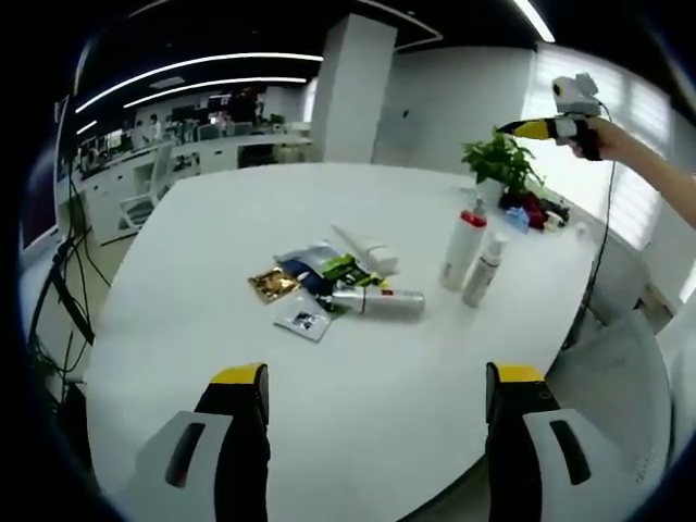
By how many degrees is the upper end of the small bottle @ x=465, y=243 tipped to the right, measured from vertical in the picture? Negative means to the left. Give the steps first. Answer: Ends: upper x=480, y=198; lower x=446, y=287
Result: 21
